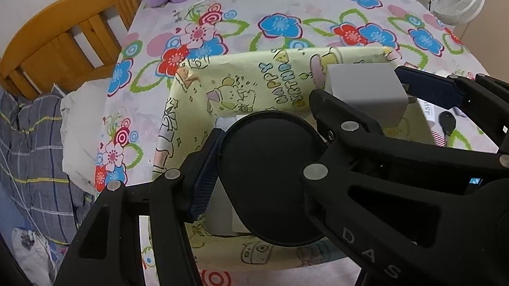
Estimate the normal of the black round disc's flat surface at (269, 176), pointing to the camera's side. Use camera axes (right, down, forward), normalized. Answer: (-0.13, -0.36, -0.92)
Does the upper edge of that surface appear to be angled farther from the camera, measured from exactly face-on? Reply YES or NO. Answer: YES
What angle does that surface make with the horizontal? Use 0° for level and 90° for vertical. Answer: 2 degrees
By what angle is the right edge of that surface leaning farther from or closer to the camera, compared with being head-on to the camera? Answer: 4 degrees closer to the camera
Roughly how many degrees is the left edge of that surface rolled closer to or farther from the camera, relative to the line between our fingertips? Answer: 3 degrees farther from the camera
